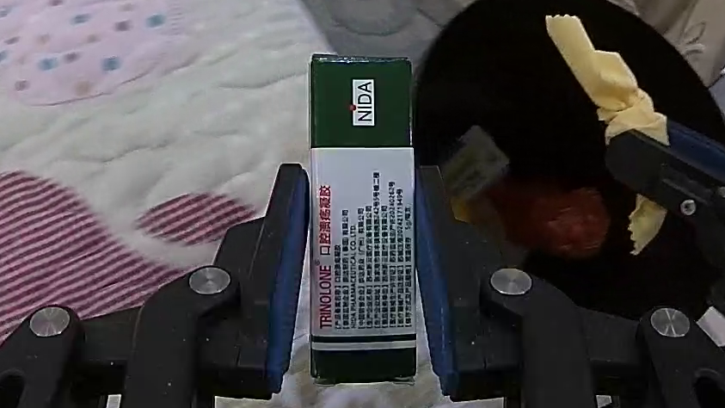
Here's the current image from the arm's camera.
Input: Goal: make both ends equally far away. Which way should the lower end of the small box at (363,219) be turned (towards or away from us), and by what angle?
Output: turn it towards us by 4 deg
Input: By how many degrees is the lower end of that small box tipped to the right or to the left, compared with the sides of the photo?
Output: to the right by 2 deg
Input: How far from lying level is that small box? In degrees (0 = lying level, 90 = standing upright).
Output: 16 deg
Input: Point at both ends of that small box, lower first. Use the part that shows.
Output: (367,381) and (358,54)
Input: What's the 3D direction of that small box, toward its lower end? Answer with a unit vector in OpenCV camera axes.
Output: x=0.03, y=1.00, z=0.03
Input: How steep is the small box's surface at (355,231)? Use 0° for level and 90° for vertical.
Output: 19 deg
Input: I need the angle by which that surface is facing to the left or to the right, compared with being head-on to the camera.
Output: to the right by 1 deg
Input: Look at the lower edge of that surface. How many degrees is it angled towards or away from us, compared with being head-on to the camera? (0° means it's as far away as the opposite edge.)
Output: away from us by 5 deg
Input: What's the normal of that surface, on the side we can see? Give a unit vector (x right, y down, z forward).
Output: x=0.03, y=0.03, z=-1.00
